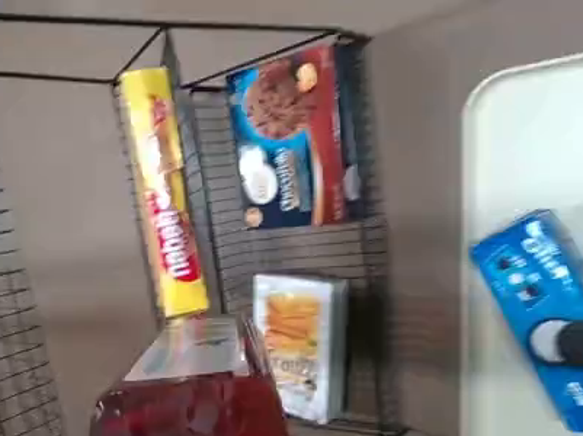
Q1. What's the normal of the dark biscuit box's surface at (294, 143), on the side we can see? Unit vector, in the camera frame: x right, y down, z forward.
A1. (-0.53, 0.11, -0.84)

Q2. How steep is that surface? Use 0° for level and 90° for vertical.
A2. 1 deg.

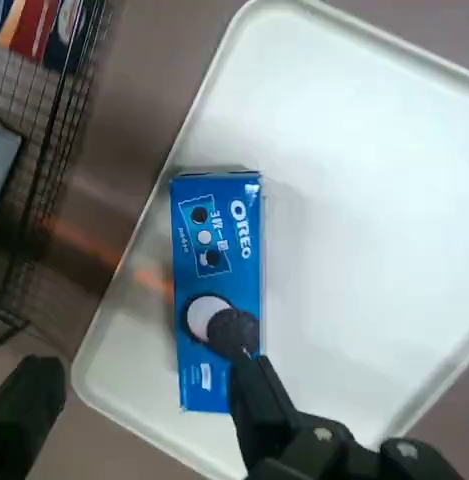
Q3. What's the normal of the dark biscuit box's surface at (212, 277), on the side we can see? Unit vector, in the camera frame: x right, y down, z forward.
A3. (-0.07, 0.23, -0.97)

